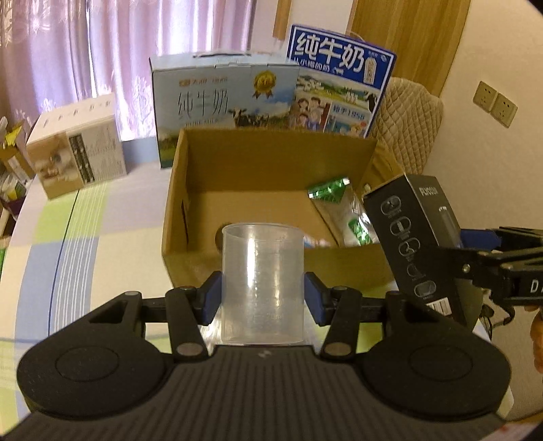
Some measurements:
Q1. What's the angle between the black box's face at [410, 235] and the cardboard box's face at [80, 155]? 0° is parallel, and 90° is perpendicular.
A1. 89 degrees.

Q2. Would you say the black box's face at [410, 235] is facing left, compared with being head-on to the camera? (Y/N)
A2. Y

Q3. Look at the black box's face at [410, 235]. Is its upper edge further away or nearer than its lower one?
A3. Nearer.

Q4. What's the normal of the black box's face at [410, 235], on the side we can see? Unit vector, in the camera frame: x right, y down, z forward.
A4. (-0.77, 0.09, -0.63)

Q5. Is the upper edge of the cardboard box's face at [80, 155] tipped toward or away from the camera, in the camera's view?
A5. Toward.

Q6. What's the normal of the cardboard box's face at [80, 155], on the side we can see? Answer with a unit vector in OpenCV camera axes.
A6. (0.50, 0.71, -0.50)

